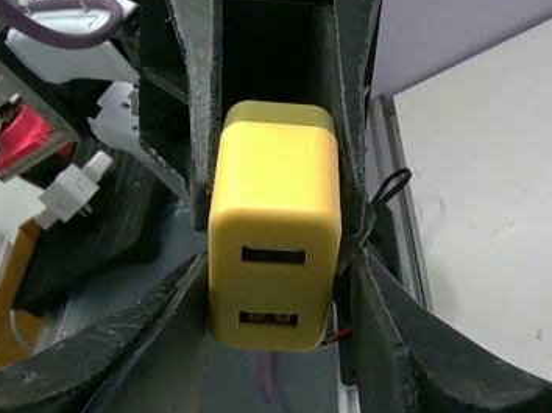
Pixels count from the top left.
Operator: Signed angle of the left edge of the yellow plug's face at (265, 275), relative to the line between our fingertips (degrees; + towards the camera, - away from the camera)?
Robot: 1
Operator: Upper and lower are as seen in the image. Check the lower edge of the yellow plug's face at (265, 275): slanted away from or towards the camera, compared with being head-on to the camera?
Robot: Away from the camera
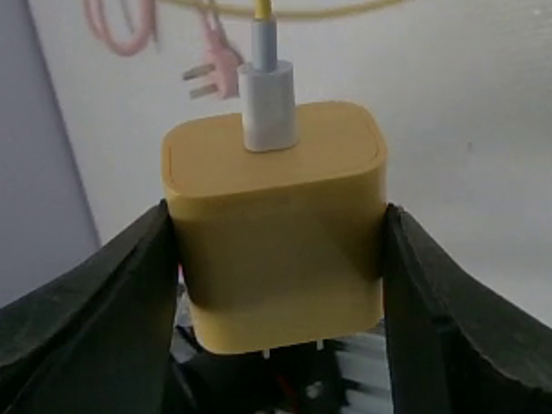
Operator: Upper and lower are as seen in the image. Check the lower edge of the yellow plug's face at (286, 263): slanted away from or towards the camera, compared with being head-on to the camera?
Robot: Away from the camera
